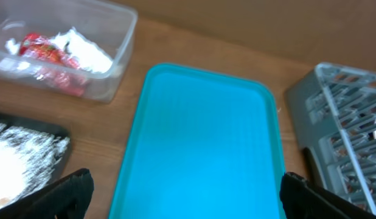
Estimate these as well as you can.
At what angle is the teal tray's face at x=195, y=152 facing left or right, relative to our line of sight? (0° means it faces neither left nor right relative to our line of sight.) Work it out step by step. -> Normal (right, down, forward): (0.20, -0.50, -0.84)
Result: right by 14°
